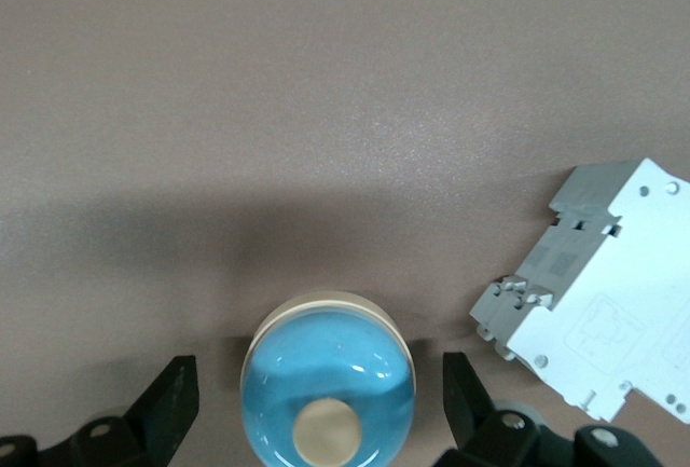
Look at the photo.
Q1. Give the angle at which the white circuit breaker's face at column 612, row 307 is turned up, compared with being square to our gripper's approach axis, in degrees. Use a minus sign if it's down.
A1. 4

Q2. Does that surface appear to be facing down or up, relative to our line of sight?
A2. Down

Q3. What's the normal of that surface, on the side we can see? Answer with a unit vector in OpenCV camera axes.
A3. (0.04, 0.11, -0.99)

